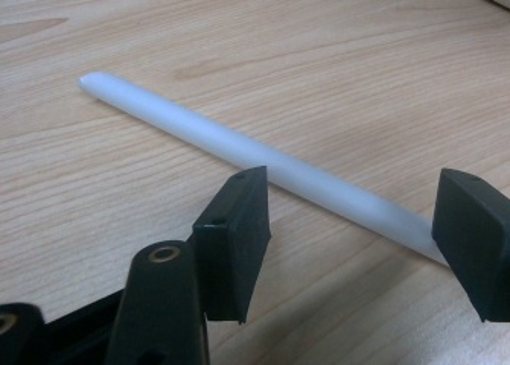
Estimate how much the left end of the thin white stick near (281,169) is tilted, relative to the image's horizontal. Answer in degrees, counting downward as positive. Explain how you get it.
Ends: left (80,76); right (455,250)
Result: -25

